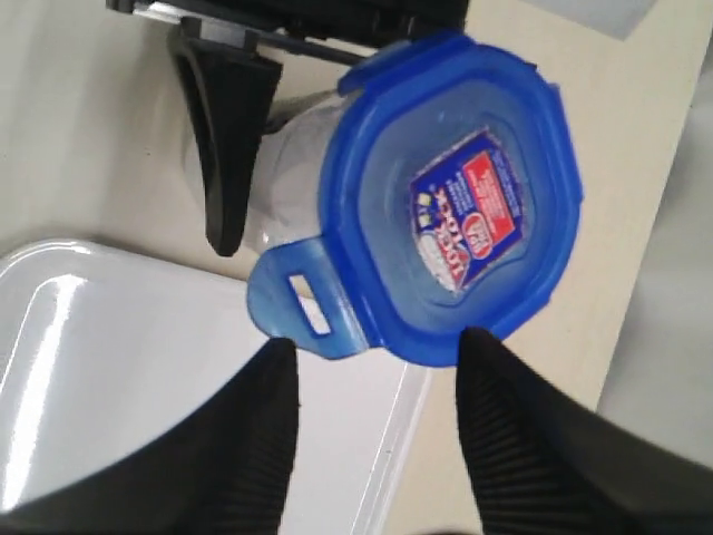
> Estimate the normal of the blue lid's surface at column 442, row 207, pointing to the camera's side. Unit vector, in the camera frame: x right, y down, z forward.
(0.49, 0.19, -0.85)
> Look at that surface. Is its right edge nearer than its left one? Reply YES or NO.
NO
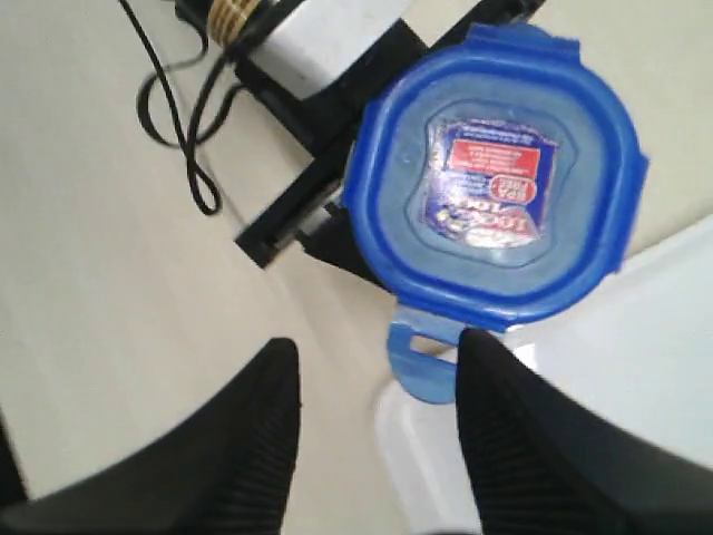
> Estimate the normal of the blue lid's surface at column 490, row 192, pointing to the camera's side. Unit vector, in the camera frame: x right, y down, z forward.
(-0.13, -0.03, -0.99)
